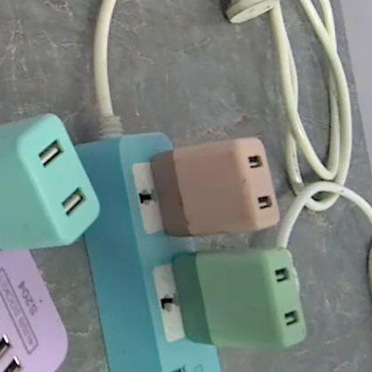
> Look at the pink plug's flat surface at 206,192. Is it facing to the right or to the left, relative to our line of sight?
Left
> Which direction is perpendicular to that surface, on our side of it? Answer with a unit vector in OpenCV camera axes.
(-0.48, 0.11, -0.87)
